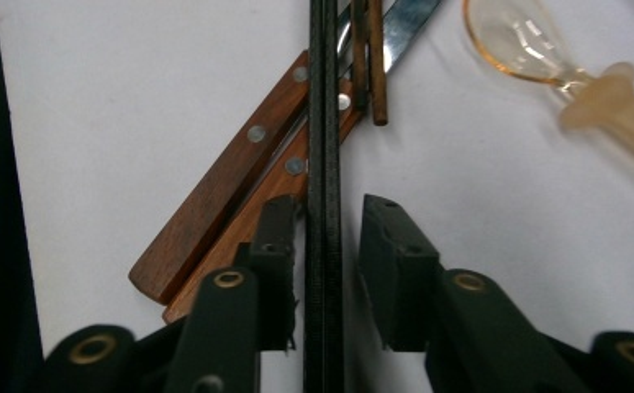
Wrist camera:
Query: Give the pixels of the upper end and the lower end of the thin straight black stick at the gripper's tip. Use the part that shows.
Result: (322, 0) and (325, 392)
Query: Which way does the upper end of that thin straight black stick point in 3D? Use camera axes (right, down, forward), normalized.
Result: (0.00, -0.94, 0.33)
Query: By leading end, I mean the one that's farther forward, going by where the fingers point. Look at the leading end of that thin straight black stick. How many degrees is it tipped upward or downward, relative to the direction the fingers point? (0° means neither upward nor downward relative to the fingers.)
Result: 54° up
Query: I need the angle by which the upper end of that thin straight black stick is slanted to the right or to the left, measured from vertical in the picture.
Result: 0°
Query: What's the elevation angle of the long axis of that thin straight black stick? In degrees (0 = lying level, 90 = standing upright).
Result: 3°
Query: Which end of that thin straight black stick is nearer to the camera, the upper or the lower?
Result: lower
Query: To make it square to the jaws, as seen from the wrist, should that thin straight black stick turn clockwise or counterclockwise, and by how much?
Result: turn it 1° CCW
